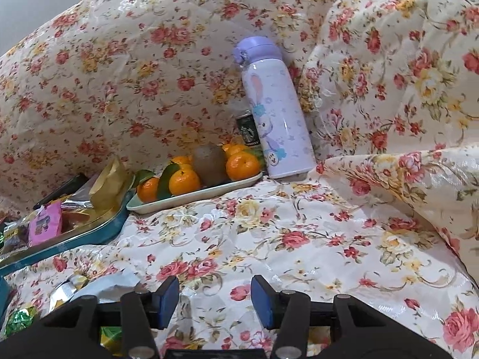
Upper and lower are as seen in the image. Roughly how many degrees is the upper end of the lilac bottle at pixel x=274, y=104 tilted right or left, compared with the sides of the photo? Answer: 17° left
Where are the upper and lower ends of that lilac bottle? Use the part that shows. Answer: x=250, y=36 and x=293, y=174
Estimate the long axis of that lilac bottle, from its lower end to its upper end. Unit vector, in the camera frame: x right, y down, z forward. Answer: x=-0.24, y=-0.97, z=-0.01
